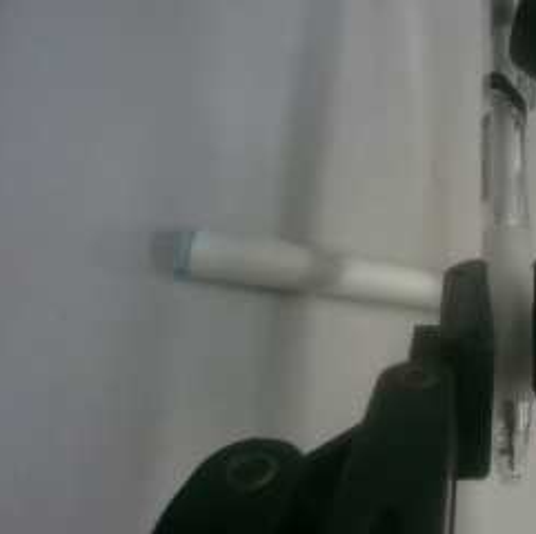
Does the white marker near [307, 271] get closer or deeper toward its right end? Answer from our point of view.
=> deeper
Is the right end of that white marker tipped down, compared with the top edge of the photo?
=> yep
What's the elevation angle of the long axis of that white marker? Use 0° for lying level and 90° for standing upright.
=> 0 degrees
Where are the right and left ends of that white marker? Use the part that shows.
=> [440, 293] and [150, 246]
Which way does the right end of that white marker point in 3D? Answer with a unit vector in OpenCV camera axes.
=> x=0.91, y=0.15, z=0.38
